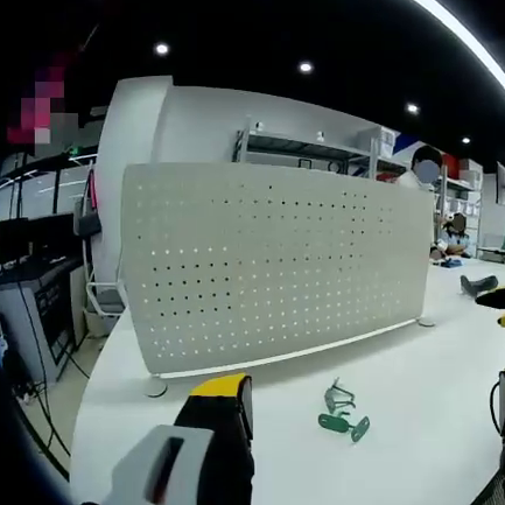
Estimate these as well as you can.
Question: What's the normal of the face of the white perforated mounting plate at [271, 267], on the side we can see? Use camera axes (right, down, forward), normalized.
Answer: [0.20, 0.15, -0.97]

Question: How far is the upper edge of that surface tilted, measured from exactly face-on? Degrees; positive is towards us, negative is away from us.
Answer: 13

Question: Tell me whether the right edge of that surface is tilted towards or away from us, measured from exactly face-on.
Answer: away

